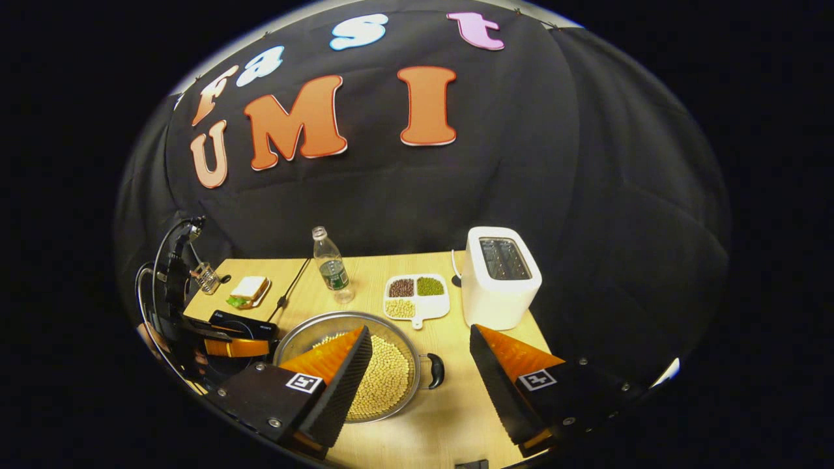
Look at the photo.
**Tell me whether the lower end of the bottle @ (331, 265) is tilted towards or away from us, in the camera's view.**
Away

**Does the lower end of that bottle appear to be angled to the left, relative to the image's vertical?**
No

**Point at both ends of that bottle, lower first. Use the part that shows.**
(347, 302) and (317, 226)

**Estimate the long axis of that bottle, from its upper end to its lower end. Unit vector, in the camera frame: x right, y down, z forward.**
[0.13, 0.92, 0.36]

